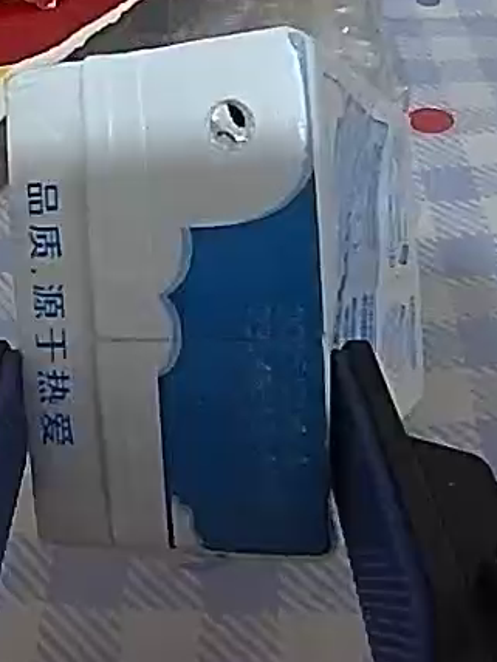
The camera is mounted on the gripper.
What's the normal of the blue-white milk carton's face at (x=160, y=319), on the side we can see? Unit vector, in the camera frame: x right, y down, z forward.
(-0.18, 0.24, -0.95)
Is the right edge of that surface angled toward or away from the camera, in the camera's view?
Toward the camera.
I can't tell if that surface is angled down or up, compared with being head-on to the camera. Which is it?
Down.
